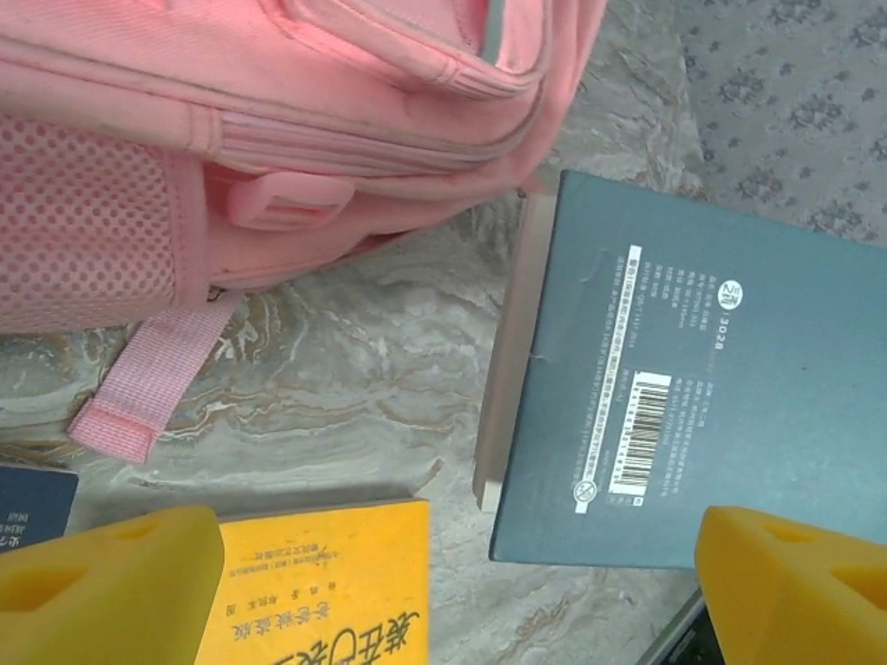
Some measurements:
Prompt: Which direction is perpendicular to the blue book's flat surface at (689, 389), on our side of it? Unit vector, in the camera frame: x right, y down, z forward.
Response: (0.20, 0.11, -0.97)

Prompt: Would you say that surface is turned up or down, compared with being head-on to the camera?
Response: down

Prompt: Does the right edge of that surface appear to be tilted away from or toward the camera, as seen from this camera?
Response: away from the camera

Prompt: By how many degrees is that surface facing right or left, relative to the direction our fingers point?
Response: right by 14 degrees

